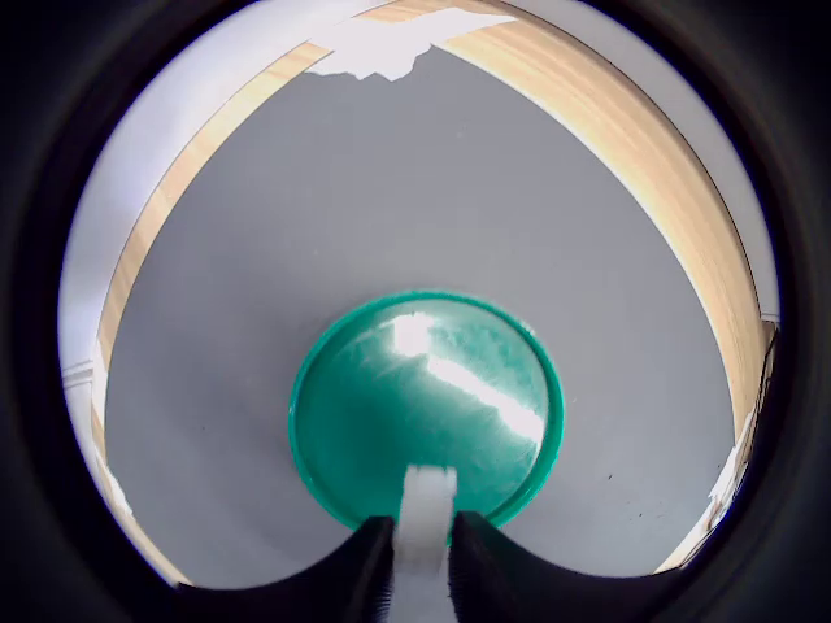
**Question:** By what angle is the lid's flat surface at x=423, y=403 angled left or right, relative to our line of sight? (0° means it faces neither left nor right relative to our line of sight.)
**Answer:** 1° right

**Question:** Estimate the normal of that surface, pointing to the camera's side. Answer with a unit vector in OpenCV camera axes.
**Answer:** (0.00, -0.02, -1.00)

